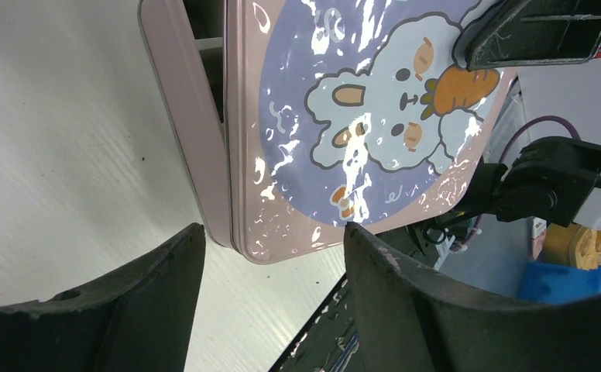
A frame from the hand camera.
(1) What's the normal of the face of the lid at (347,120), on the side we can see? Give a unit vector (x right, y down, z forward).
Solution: (0.47, 0.42, -0.78)
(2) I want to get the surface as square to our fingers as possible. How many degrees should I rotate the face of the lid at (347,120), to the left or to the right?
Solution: turn it to the left by 26 deg
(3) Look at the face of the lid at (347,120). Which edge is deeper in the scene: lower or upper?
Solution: the lower edge
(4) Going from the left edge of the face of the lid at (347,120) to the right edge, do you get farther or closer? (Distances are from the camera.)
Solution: farther
